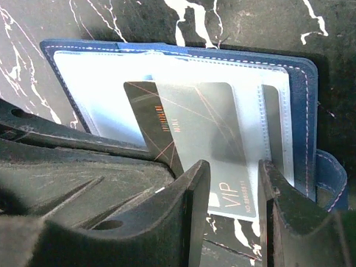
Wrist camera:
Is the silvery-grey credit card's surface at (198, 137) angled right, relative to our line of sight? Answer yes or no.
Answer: No.
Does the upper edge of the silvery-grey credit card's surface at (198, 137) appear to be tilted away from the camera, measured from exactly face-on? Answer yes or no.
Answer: No.
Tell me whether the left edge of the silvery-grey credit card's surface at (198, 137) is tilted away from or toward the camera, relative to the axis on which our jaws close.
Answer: Away from the camera.
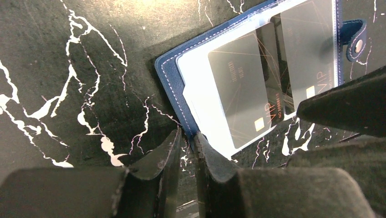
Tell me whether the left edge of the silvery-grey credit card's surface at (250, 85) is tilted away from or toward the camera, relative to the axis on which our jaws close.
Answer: Toward the camera.
